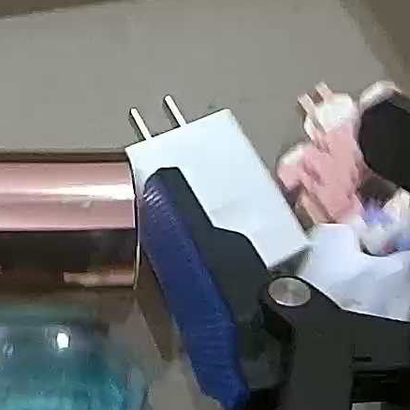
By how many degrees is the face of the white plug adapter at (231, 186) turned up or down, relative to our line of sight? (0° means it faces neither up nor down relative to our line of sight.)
28 degrees up

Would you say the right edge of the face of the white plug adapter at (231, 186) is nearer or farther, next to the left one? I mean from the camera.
farther

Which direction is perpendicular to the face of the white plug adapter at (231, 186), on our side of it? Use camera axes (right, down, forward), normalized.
(0.25, -0.42, -0.87)

